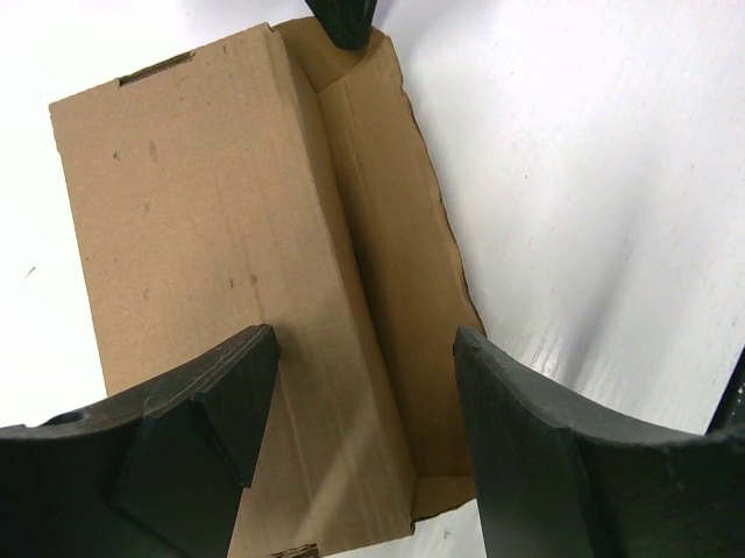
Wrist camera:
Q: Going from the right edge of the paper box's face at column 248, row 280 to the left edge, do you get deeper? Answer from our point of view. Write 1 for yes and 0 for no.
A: 1
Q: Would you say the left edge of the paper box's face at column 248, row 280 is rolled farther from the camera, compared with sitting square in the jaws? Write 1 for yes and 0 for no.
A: 1
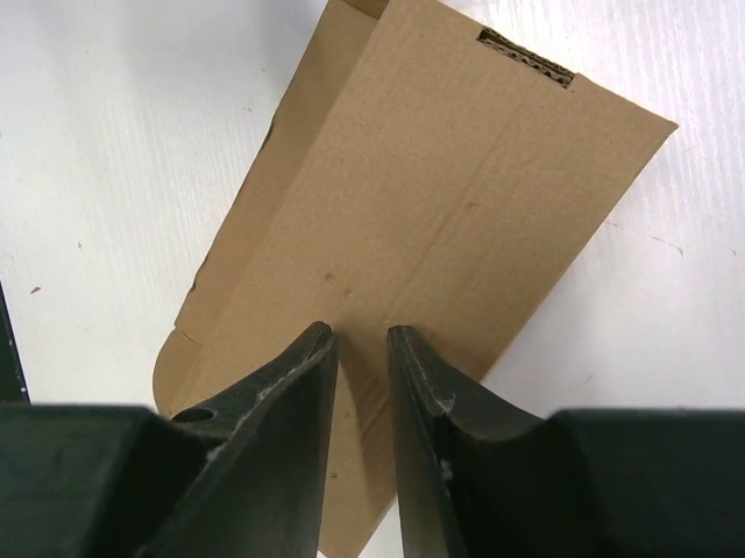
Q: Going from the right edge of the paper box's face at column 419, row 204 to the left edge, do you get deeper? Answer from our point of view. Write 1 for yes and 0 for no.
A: 1
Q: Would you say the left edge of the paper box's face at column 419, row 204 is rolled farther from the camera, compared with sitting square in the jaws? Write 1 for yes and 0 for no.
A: 1
